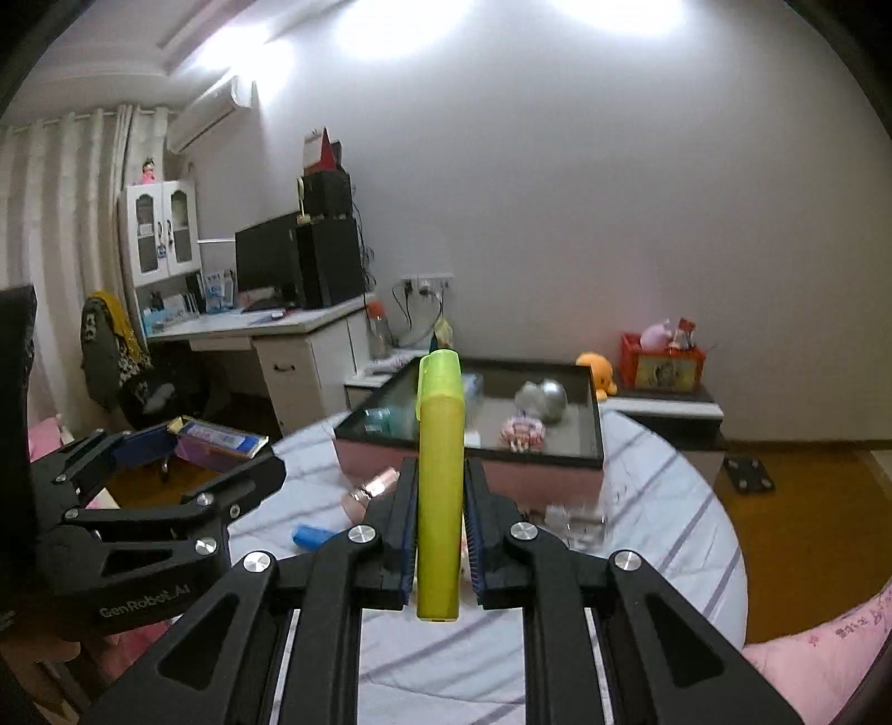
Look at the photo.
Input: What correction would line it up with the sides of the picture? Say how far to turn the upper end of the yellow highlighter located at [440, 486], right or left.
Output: turn it 1 degree left
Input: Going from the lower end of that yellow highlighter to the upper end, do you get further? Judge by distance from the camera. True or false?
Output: true
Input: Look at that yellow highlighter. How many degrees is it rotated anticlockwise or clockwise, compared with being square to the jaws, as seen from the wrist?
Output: 1 degree clockwise
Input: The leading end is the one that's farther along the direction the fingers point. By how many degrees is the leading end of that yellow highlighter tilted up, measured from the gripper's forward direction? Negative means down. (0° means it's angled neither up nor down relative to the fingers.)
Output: 46
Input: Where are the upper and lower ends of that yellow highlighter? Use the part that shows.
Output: [442, 349] and [438, 621]
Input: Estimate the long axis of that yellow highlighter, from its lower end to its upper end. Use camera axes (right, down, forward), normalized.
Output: [0.01, -0.84, 0.54]
